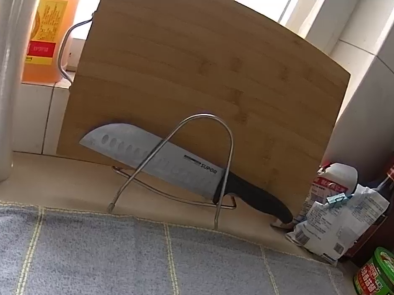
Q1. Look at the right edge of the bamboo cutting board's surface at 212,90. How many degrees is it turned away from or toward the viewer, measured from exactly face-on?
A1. 22 deg away

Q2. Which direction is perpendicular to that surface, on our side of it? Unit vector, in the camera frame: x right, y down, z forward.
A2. [0.34, 0.17, -0.93]

